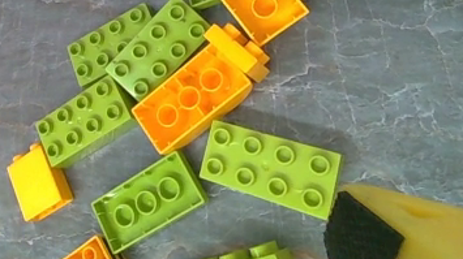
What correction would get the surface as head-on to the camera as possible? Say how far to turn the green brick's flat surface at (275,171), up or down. 0 degrees
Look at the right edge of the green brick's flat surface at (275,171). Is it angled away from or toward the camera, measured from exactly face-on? Toward the camera
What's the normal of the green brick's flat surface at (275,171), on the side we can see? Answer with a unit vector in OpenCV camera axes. x=-0.25, y=-0.08, z=-0.96
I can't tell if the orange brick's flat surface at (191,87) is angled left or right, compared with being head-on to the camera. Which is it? Left
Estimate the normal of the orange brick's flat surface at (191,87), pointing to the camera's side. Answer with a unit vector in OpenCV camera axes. x=-0.24, y=0.02, z=-0.97
